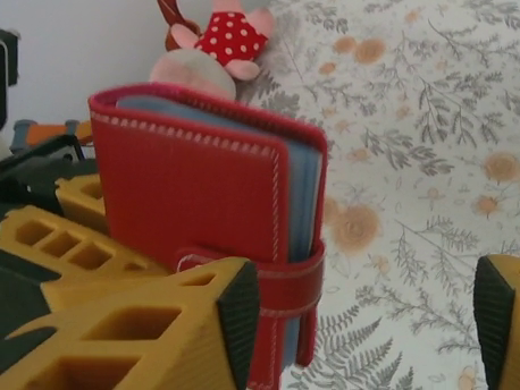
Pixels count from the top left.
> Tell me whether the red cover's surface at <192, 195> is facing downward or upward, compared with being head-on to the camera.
down
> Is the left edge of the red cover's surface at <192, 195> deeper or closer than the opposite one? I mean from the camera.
deeper
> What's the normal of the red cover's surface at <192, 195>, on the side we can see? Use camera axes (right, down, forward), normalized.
[-0.44, 0.54, -0.72]
